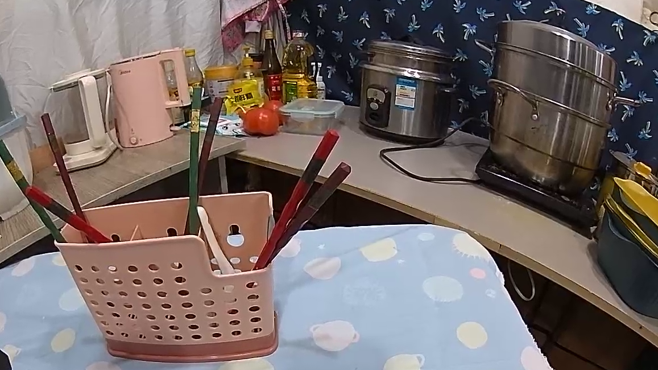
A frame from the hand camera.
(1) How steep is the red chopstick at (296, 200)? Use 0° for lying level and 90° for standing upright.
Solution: 63 degrees
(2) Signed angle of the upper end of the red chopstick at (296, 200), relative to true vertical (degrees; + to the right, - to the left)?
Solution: 26
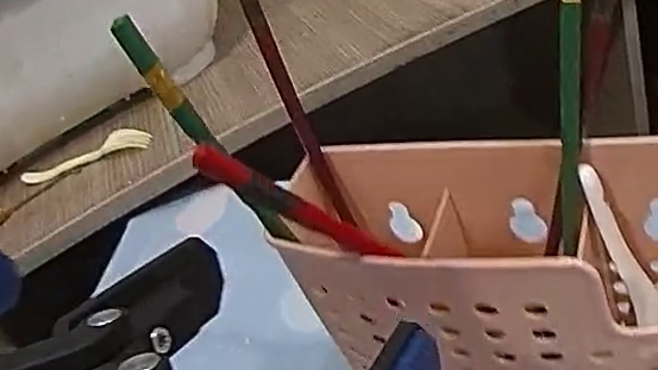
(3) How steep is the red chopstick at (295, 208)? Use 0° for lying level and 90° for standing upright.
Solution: 60 degrees
